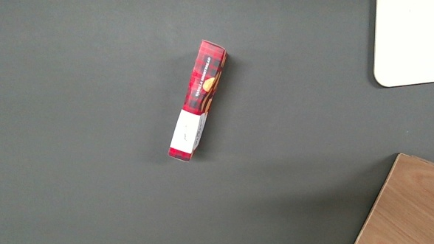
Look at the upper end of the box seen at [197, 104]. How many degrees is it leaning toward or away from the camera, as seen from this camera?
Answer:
toward by 6°
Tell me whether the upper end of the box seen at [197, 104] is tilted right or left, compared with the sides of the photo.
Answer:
right
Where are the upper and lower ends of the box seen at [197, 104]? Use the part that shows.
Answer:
[216, 45] and [178, 159]
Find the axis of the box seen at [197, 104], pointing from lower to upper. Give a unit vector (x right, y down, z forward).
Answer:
[0.34, -0.93, -0.14]
